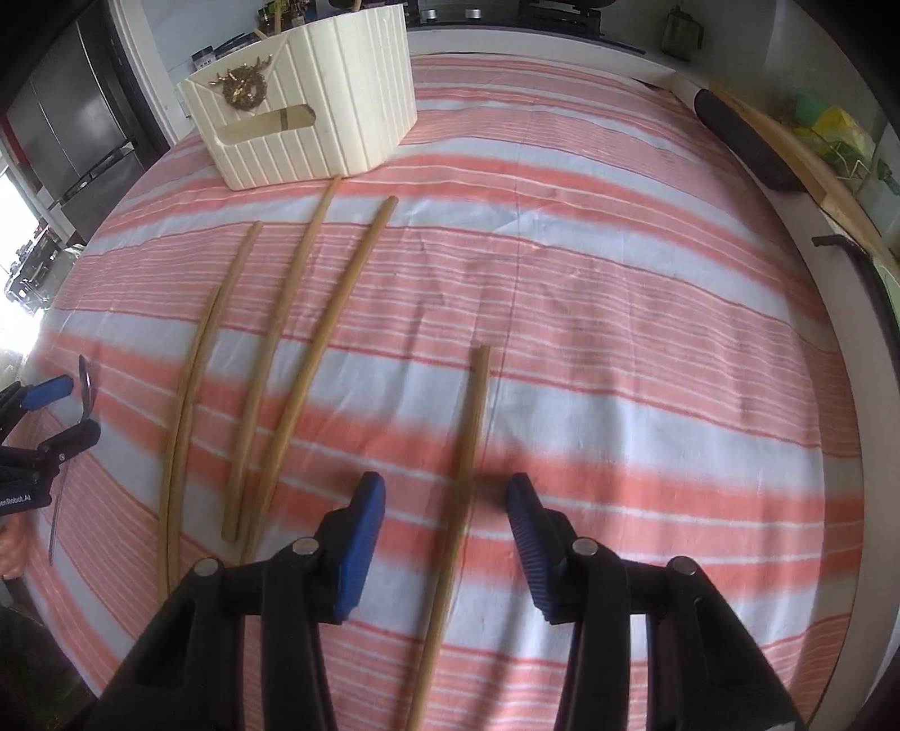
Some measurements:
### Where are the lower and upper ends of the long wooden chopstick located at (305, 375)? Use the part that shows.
(246, 564) and (394, 196)

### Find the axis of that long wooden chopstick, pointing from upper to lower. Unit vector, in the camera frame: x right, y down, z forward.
x=-0.22, y=0.87, z=-0.44

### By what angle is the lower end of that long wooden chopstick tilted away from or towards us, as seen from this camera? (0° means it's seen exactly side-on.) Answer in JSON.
{"direction": "towards", "degrees": 24}

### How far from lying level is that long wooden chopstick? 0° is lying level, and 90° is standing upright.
1°

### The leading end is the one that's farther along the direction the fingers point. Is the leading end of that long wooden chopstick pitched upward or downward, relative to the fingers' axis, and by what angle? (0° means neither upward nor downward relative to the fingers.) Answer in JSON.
{"direction": "up", "degrees": 52}

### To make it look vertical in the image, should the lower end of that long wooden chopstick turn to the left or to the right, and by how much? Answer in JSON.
{"turn": "right", "degrees": 22}

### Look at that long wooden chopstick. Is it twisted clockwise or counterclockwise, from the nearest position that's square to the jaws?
CW

